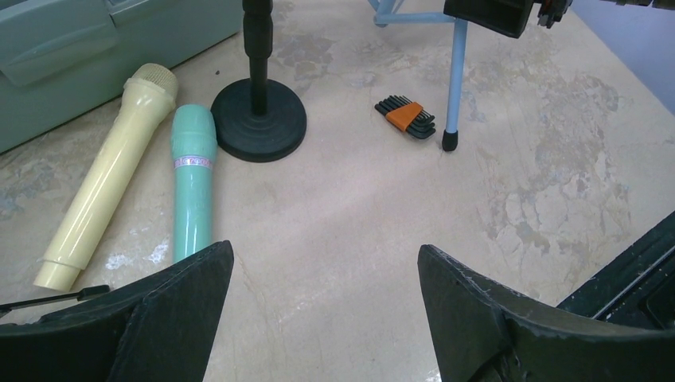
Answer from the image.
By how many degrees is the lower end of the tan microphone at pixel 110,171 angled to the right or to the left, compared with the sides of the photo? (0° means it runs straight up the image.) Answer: left by 27°
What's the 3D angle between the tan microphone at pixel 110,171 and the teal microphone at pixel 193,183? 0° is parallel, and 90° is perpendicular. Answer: 19°
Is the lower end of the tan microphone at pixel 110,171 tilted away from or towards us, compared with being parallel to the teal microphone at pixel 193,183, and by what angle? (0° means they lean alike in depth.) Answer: away by 8°
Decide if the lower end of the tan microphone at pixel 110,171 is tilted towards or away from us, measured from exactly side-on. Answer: towards
